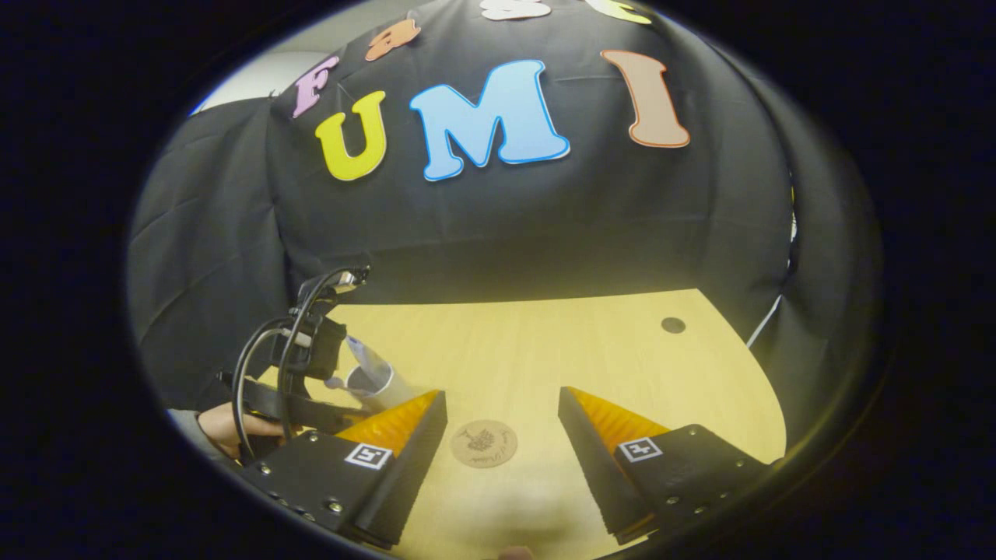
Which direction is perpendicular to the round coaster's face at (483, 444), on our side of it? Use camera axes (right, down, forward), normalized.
(-0.14, -0.88, -0.46)

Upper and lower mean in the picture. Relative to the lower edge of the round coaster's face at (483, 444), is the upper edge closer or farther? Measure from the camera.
Farther

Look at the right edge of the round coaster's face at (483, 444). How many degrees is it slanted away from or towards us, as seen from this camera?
Towards us by 11 degrees

